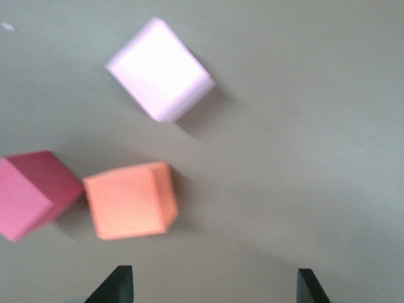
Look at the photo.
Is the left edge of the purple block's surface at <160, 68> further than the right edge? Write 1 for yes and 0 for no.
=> 1
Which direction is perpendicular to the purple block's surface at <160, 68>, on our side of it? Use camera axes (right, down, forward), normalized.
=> (-0.15, 0.08, -0.99)
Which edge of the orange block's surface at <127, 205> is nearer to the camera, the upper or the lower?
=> the upper edge
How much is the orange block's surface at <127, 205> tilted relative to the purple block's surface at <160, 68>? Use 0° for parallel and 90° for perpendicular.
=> 2 degrees
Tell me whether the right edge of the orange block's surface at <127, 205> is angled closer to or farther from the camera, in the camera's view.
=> closer to the camera
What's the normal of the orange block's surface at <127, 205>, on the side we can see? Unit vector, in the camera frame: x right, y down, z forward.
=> (-0.12, 0.07, -0.99)
